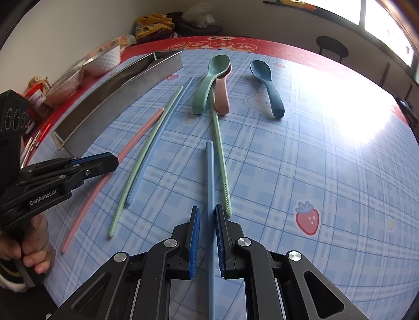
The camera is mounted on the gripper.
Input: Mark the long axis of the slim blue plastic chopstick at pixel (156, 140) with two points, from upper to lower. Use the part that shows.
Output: (193, 77) and (126, 207)
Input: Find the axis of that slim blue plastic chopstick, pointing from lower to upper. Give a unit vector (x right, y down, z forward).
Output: [0.22, -0.81, 0.54]
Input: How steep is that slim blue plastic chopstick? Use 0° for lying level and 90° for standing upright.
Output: 0 deg
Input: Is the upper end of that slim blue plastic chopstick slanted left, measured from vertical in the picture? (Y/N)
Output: N
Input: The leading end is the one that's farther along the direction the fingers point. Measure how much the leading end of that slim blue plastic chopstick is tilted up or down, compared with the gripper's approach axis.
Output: up by 47 deg
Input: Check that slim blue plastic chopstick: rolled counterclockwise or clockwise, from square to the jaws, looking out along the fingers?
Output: clockwise
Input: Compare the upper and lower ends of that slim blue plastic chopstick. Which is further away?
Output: upper
